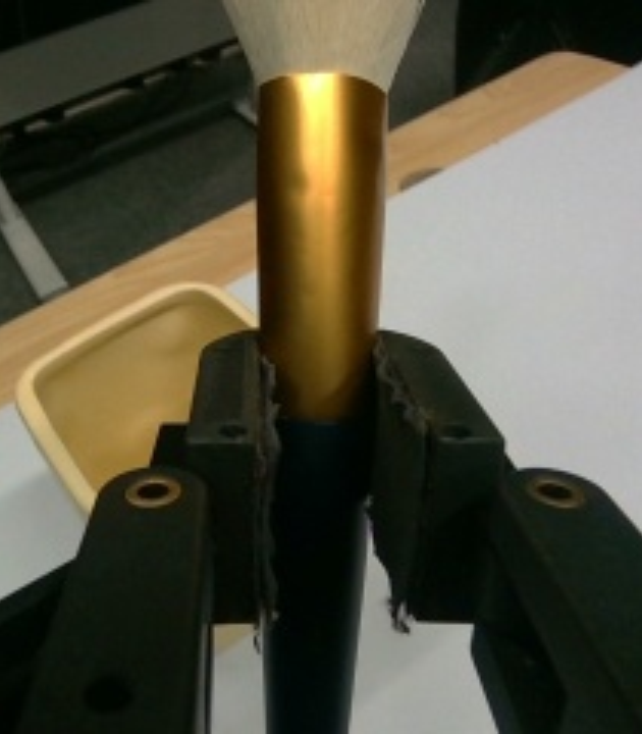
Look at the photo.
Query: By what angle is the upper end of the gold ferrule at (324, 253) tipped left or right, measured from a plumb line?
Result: right by 5 degrees
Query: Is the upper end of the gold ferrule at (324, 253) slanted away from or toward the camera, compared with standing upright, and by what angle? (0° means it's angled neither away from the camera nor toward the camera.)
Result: away from the camera by 33 degrees
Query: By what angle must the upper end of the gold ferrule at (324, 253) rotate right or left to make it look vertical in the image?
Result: 0 degrees
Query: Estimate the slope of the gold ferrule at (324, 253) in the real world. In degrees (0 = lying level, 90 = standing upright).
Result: 56 degrees
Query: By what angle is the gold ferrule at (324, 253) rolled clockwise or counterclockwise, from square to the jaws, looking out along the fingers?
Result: counterclockwise by 2 degrees
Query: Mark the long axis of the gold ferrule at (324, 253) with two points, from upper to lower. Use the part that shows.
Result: (322, 73) and (325, 420)
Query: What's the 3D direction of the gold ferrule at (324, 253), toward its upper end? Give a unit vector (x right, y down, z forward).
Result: [-0.01, -0.97, -0.23]
